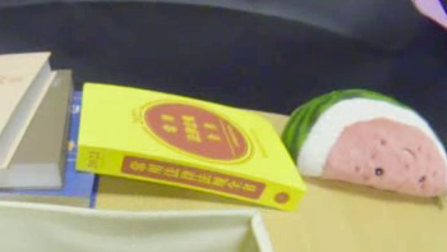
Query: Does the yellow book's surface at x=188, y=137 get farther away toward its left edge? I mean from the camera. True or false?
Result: False.
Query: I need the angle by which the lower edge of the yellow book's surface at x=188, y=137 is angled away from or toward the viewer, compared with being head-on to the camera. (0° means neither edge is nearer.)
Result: 58 deg toward.
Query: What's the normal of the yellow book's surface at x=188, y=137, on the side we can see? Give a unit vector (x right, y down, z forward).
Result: (0.29, -0.83, -0.47)
